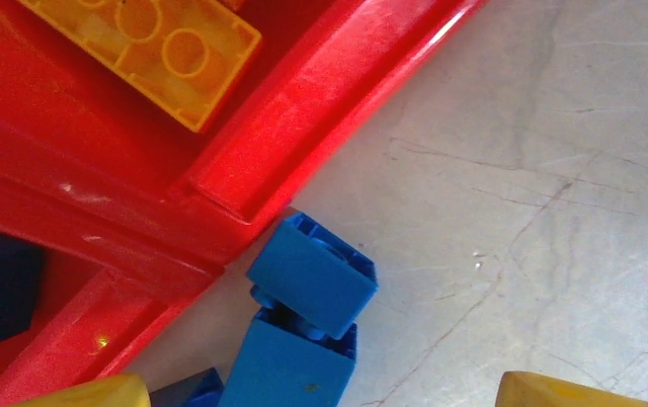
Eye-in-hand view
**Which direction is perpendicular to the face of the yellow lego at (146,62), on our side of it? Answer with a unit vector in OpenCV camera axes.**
[-0.09, 0.07, -0.99]

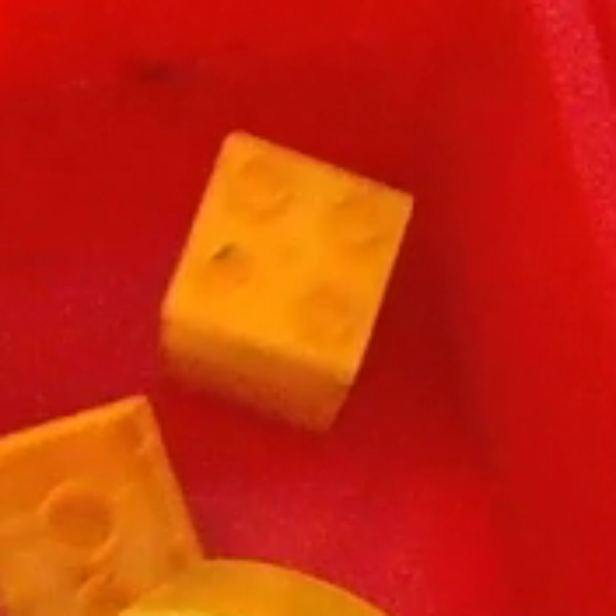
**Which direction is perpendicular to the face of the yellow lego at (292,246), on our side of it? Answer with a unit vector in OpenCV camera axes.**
[0.09, -0.30, -0.95]

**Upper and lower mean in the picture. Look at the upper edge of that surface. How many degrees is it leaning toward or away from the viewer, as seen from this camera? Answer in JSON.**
{"direction": "away", "degrees": 20}

